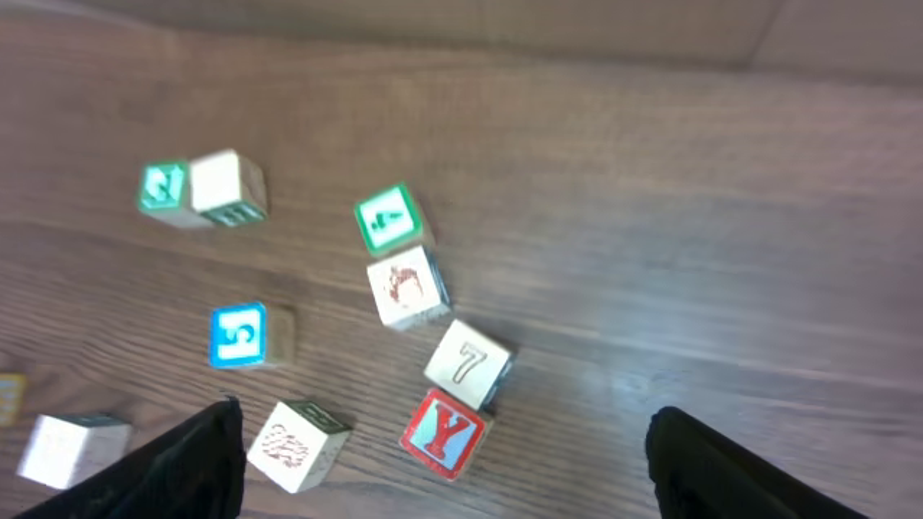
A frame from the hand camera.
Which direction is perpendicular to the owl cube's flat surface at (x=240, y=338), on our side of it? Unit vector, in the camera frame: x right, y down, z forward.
x=-0.20, y=-0.27, z=-0.94
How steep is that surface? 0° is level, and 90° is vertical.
0 deg
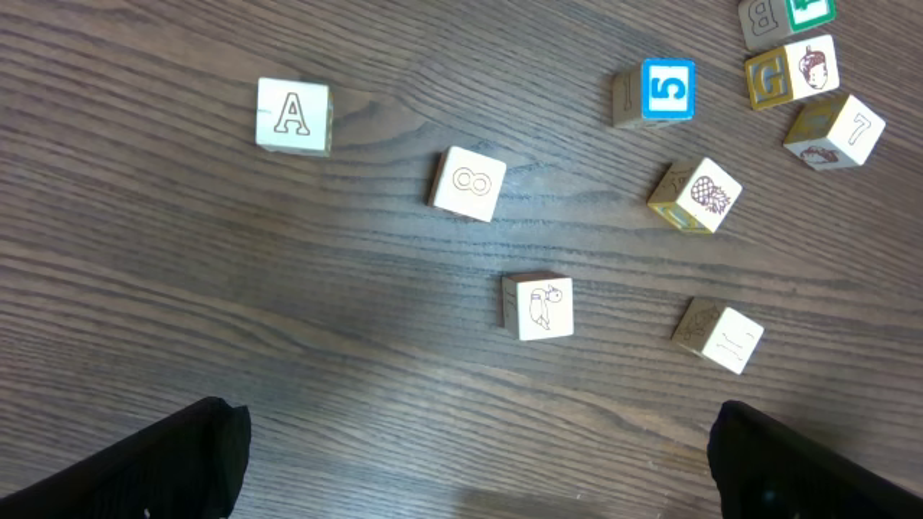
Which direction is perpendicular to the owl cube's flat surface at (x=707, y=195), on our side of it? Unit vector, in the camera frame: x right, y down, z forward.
x=0.17, y=0.09, z=-0.98
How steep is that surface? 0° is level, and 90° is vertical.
1 deg
